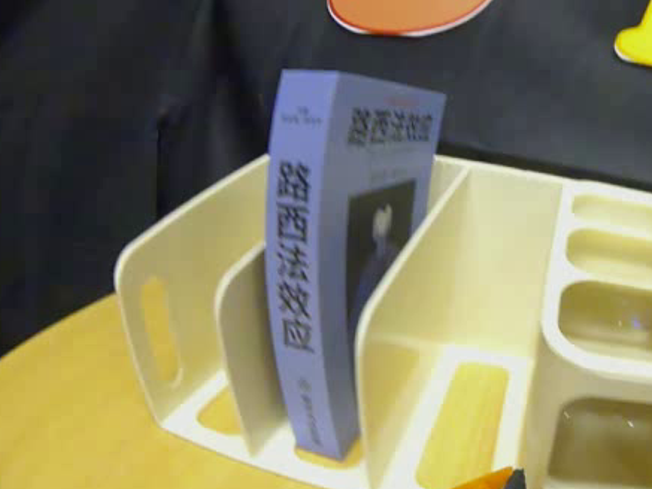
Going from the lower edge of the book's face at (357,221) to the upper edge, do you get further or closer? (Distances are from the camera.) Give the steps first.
Normal (right, down, forward): x=0.86, y=0.14, z=-0.49
Result: Closer.
